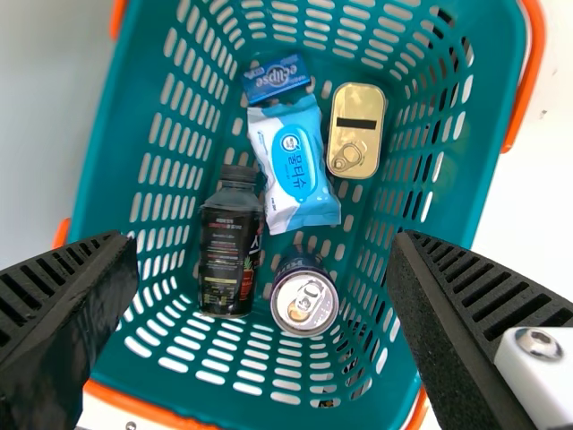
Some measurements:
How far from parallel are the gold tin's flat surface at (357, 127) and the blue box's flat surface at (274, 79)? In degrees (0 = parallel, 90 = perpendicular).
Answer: 4 degrees
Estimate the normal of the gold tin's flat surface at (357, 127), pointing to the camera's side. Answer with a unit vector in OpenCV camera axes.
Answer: [-0.06, 0.11, -0.99]
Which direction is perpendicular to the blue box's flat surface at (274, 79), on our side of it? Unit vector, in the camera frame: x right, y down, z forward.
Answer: [-0.07, 0.04, -1.00]
